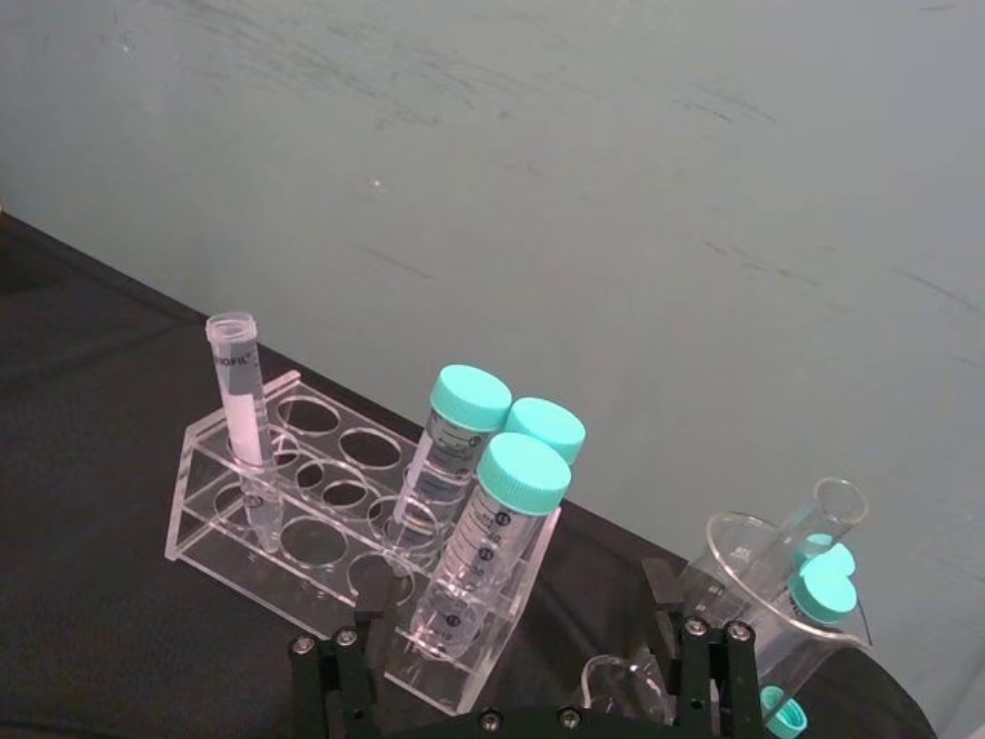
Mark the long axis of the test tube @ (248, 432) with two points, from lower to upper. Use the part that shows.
(270, 552) and (227, 313)
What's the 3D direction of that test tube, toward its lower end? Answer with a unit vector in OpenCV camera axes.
x=-0.03, y=0.89, z=0.46
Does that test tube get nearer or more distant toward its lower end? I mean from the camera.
More distant
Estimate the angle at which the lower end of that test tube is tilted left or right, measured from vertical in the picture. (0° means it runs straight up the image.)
10 degrees right
